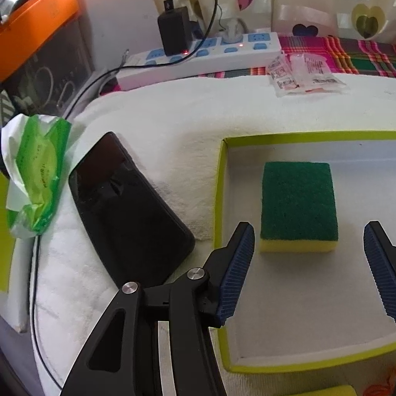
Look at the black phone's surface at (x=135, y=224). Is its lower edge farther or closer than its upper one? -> Closer
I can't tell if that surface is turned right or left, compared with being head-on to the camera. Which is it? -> Left
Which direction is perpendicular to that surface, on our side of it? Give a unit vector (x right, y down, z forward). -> (-0.32, -0.39, -0.86)
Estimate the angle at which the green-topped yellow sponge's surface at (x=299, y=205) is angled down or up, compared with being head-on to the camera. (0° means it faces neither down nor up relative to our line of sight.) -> Up by 25 degrees
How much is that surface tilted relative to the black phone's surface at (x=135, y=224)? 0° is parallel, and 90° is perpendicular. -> 4 degrees
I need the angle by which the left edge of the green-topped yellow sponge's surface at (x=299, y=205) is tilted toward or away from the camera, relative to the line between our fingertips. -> Toward by 5 degrees
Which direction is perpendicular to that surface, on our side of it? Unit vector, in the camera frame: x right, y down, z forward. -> (-0.30, -0.45, -0.84)
